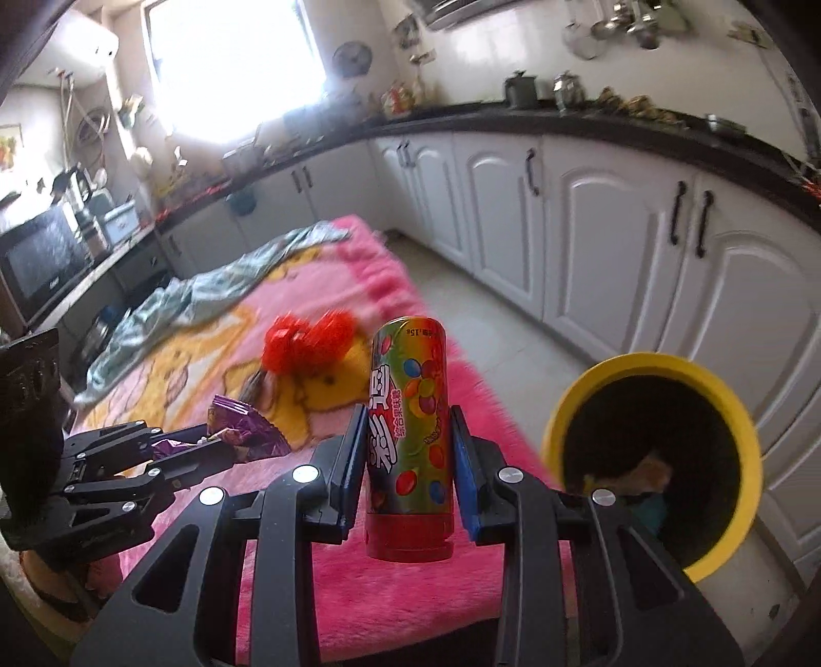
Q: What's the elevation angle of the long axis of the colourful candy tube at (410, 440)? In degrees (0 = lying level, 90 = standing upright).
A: 22°
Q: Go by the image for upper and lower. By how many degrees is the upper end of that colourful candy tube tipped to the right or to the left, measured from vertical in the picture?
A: 1° left
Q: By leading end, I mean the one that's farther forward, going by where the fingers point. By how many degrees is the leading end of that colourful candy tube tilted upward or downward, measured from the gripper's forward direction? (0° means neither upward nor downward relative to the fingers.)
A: 49° up
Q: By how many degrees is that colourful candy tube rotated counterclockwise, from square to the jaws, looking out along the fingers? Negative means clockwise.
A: 1
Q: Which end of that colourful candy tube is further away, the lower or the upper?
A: upper
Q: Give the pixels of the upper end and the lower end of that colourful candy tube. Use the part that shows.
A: (408, 316) and (412, 563)
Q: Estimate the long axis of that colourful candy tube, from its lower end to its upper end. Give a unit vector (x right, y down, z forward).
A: (-0.02, -0.89, 0.45)
